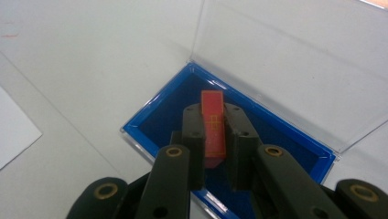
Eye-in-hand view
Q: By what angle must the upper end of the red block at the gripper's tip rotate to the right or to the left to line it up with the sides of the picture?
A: turn it 6 deg right
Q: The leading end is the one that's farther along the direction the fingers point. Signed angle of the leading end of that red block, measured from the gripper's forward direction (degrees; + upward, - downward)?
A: 47
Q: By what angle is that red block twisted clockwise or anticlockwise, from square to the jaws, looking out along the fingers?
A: 5 deg anticlockwise
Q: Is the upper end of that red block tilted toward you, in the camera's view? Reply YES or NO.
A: NO
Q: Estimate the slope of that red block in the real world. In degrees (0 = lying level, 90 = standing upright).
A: 1 deg
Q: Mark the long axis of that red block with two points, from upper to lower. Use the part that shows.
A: (210, 90) and (218, 167)
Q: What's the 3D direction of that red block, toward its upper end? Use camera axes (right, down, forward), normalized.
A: [-0.06, -0.91, 0.42]
